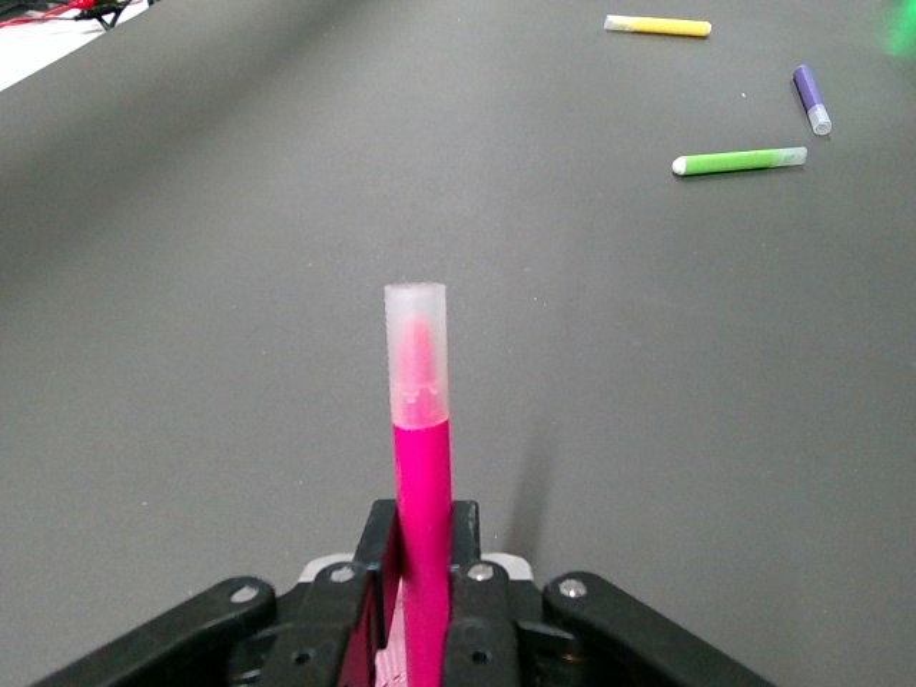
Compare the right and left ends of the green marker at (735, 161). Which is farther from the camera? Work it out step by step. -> Ends: right (806, 155); left (671, 166)
Axis, left to right (right, down, forward): [0.97, -0.14, 0.20]
Result: The right end
